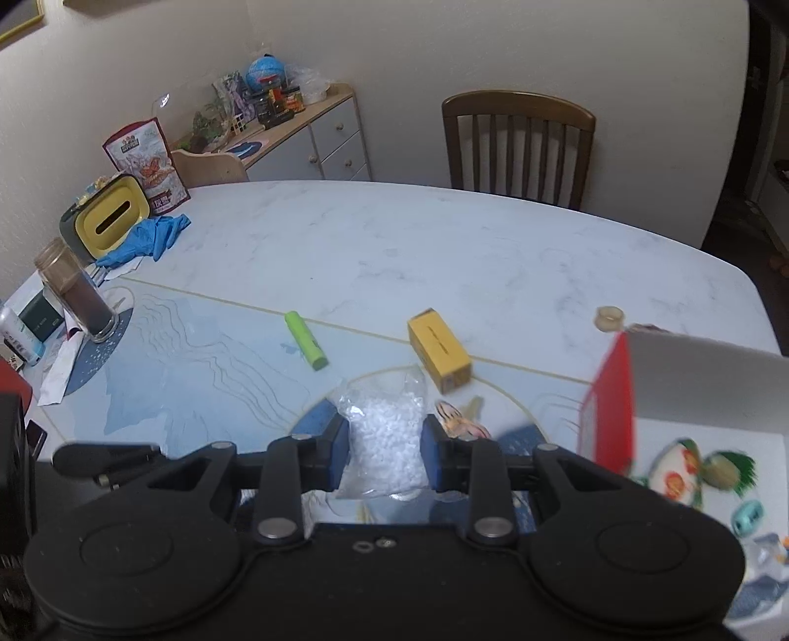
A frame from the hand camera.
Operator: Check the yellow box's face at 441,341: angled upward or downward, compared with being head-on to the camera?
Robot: Upward.
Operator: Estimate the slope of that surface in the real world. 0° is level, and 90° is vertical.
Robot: 2 degrees.
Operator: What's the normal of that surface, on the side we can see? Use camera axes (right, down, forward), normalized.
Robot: [-0.16, -0.64, -0.75]
